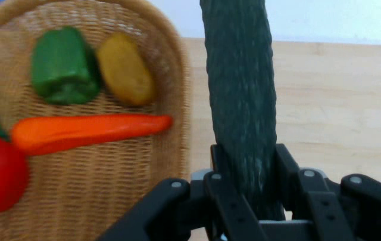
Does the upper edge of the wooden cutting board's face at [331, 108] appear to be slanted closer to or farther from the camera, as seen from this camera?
farther from the camera

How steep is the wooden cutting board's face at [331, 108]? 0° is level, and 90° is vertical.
1 degree

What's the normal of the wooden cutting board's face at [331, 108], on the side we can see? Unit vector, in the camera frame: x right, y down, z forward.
[0.00, -0.40, -0.92]

